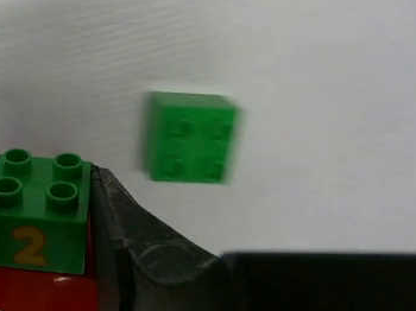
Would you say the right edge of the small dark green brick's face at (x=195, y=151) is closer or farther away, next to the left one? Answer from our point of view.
farther away
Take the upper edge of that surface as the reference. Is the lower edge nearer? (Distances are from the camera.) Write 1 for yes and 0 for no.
0
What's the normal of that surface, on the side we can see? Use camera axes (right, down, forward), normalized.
x=0.35, y=0.37, z=-0.86
